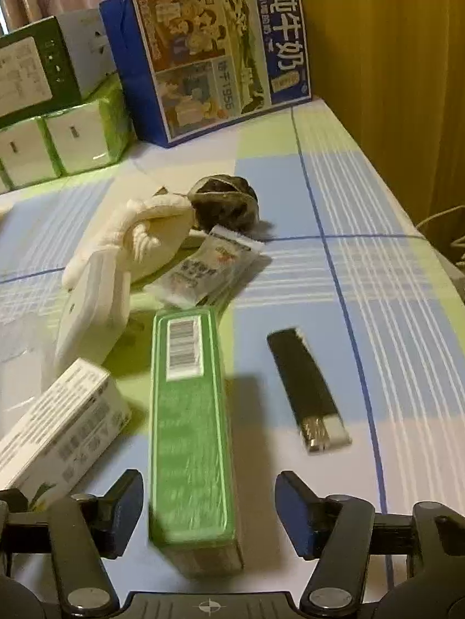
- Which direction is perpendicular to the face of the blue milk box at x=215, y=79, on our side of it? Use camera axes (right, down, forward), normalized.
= (0.60, 0.49, -0.63)
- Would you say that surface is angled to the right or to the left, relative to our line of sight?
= Right
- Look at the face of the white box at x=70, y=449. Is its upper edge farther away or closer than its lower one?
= Closer
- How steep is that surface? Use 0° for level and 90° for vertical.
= 84°
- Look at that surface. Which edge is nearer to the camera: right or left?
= Left
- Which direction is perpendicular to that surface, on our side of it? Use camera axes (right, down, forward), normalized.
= (0.83, 0.22, -0.51)
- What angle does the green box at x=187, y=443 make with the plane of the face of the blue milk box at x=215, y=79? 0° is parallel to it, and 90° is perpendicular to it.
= 59°
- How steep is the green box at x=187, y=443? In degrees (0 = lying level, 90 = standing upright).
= 2°
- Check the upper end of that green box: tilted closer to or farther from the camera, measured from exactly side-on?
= Farther
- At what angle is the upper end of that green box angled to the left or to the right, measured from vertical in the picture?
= 3° left
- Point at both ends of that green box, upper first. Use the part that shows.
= x=181, y=309 and x=195, y=576
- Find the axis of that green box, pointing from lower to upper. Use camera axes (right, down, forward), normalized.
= (-0.11, -0.65, 0.75)
